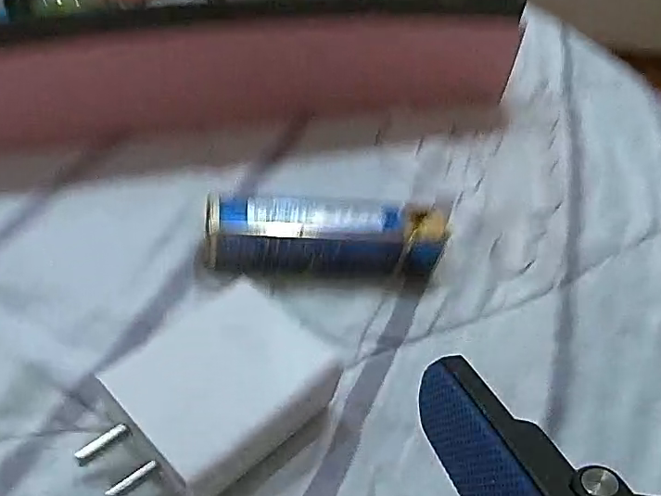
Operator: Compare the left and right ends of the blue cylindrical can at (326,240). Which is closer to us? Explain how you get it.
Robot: Ends: right (447,244); left (204,234)
Axis, left to right (right, down, forward): (0.97, 0.04, 0.22)
Result: left
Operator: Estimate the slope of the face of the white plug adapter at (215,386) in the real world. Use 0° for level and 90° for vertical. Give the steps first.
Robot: Normal (right, down, forward): (0.17, -0.65, -0.74)
Up: (0.19, -0.65, -0.73)
Result: 1°
